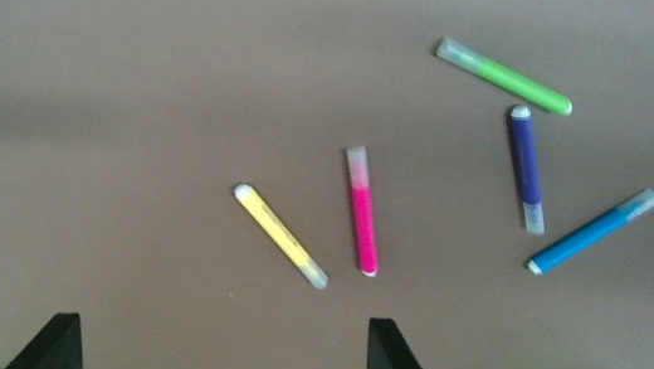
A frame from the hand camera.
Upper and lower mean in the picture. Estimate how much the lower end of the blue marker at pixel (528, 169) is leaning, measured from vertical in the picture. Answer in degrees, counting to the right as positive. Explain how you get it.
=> Ends: lower (535, 233); upper (520, 105)
Result: 7
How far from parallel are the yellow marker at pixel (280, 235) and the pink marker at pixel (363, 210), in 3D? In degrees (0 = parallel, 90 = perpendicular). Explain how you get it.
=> Ends: lower (325, 286); upper (237, 186)
Axis, upper to lower (right, down, forward): x=0.52, y=0.69, z=0.51
Other ends: upper (355, 146); lower (370, 276)
Other axis, lower to upper: x=-0.13, y=-0.87, z=-0.47
Result: 25 degrees
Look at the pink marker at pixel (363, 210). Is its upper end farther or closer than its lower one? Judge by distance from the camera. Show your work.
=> Ends: upper (355, 146); lower (370, 276)
Axis, lower to upper (right, down, forward): x=-0.13, y=-0.87, z=-0.47
Result: closer
